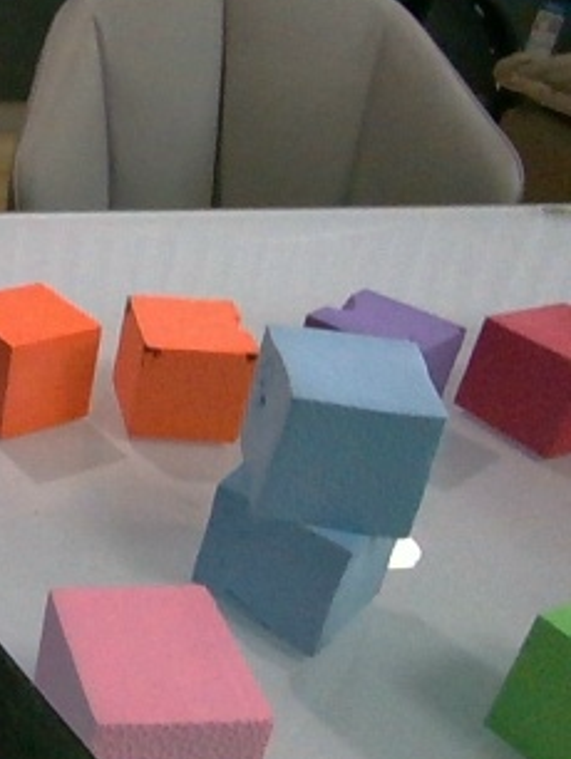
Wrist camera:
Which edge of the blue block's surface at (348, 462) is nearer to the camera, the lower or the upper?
The upper edge.
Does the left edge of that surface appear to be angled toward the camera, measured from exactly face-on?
Yes.
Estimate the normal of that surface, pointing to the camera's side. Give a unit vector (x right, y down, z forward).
[0.09, 0.50, -0.86]
